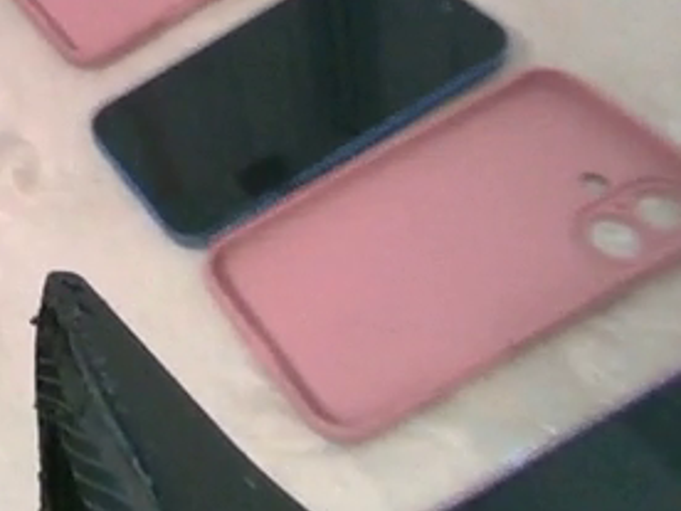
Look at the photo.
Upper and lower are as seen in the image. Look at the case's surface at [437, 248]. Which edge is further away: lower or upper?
Upper

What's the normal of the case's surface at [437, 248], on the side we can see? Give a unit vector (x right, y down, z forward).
x=0.04, y=-0.46, z=-0.89

